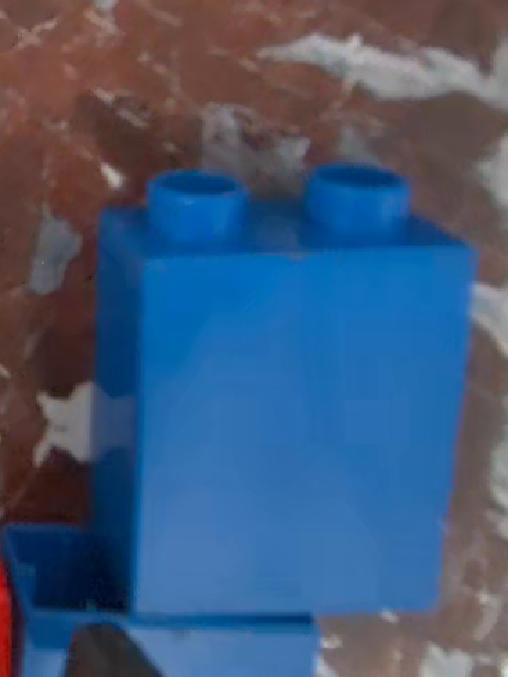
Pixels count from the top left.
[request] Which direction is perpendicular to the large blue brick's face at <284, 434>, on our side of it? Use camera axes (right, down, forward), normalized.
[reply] (0.38, 0.42, -0.83)
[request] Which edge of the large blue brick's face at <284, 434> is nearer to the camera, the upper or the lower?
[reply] Upper.
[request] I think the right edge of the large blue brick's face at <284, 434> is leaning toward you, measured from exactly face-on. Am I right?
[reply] No.
